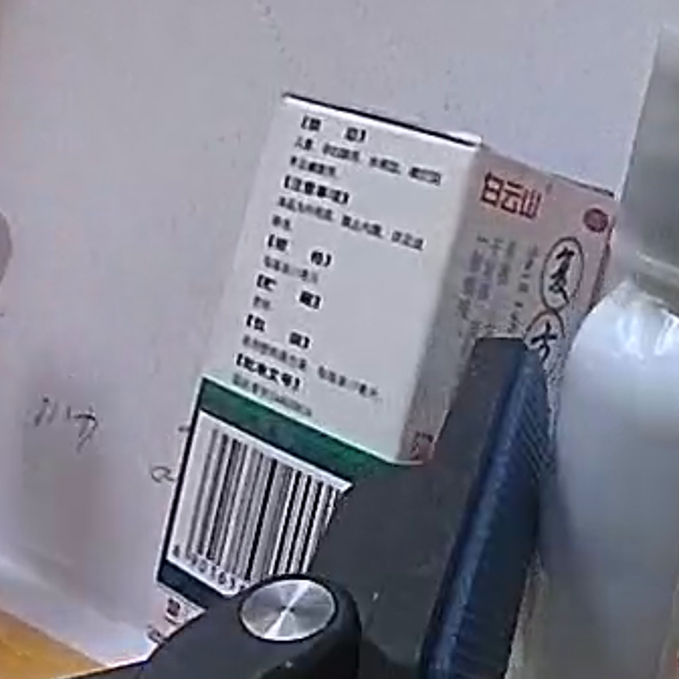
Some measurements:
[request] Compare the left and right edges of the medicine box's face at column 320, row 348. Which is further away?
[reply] the left edge
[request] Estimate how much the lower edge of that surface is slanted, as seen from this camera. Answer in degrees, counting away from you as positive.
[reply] -7
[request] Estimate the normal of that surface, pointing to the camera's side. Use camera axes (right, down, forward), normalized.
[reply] x=-0.65, y=-0.10, z=-0.75
